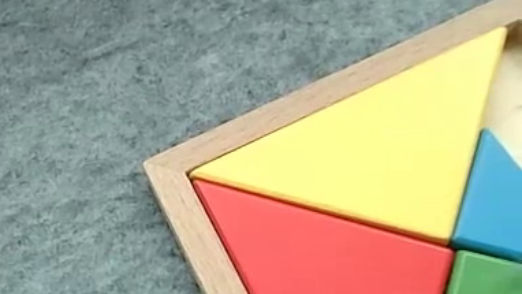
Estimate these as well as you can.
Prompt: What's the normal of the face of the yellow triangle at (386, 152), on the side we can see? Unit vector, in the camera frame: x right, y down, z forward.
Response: [0.00, -0.53, -0.85]

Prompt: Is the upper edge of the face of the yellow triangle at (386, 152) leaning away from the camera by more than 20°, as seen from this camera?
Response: yes

